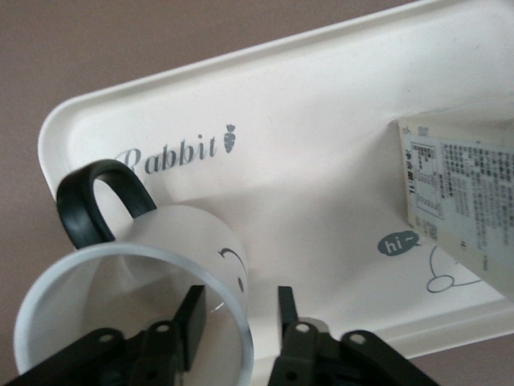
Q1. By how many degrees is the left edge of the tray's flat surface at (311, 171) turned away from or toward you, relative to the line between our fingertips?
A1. 1° toward me

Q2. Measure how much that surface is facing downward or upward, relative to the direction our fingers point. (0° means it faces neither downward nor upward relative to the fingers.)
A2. 7° downward

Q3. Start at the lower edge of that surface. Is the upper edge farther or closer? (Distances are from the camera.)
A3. closer

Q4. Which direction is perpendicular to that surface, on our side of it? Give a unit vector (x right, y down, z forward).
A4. [0.01, 0.21, -0.98]

